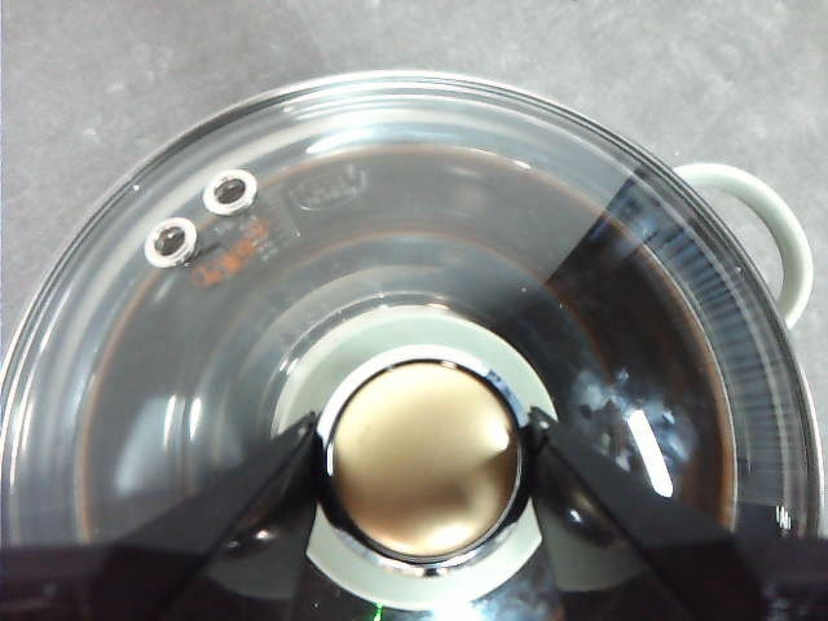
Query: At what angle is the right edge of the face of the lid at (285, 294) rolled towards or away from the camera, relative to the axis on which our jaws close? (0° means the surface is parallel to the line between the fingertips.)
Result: Away from the camera by 3°
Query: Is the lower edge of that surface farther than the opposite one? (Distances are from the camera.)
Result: No
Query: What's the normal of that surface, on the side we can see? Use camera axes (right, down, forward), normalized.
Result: [0.03, -0.16, -0.99]
